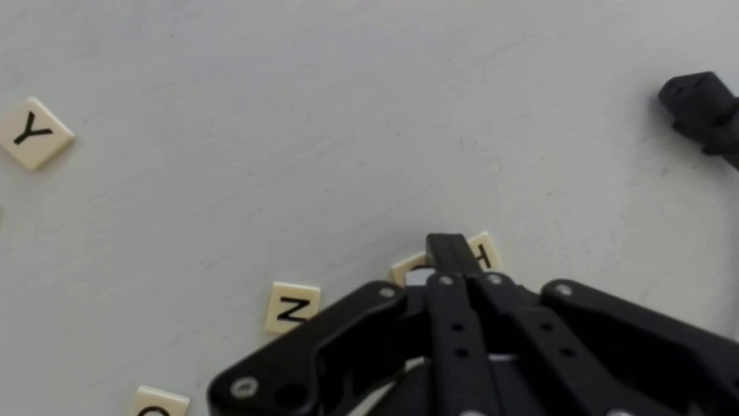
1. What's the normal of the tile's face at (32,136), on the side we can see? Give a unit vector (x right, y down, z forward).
[0.22, 0.01, -0.98]
